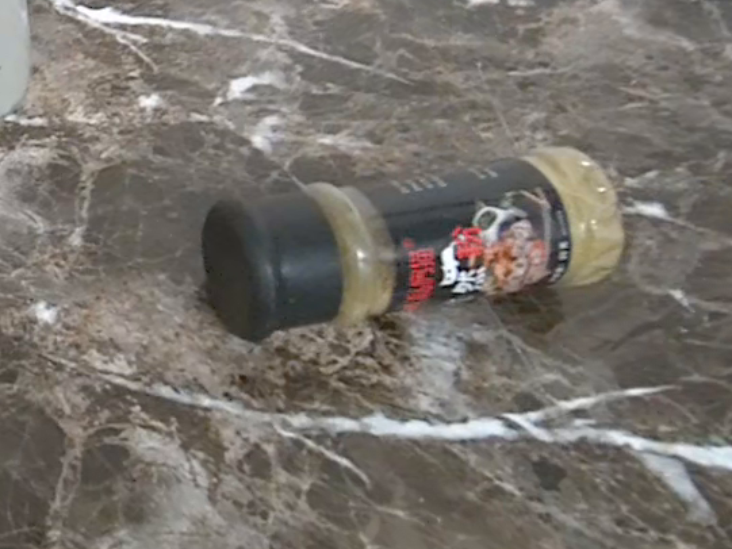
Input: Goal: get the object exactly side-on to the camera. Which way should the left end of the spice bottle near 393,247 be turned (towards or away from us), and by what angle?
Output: turn it 30 degrees away from us
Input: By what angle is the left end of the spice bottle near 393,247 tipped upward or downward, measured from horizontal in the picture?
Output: 9 degrees down
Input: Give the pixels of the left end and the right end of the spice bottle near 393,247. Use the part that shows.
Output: 204,278 and 622,209
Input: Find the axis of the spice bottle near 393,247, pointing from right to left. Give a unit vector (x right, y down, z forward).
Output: x=-0.87, y=0.18, z=-0.46
